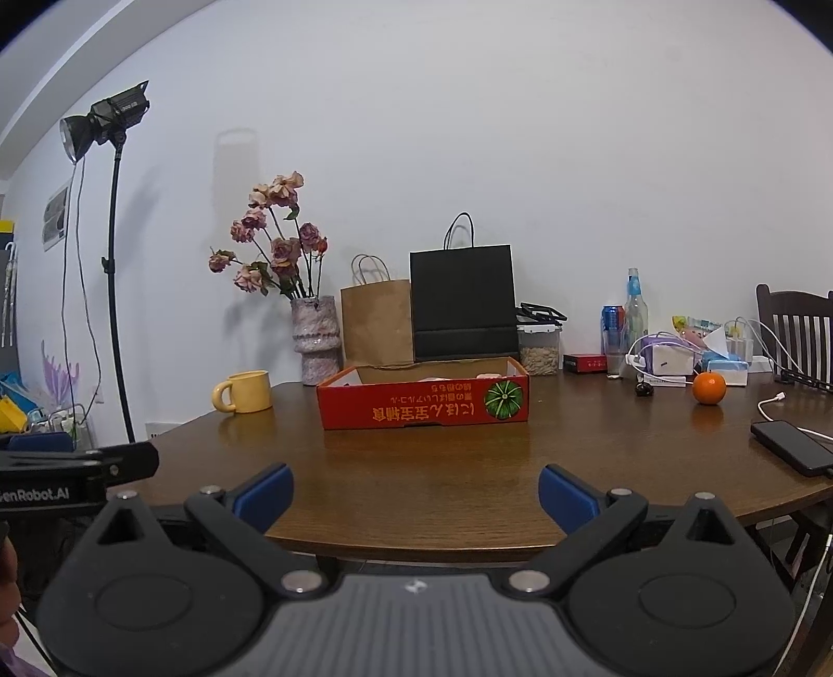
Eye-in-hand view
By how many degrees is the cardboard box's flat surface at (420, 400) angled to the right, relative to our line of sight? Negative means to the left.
-6
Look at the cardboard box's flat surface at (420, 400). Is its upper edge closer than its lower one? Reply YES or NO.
YES
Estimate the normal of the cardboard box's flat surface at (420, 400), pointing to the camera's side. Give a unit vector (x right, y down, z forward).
x=-0.11, y=0.09, z=-0.99
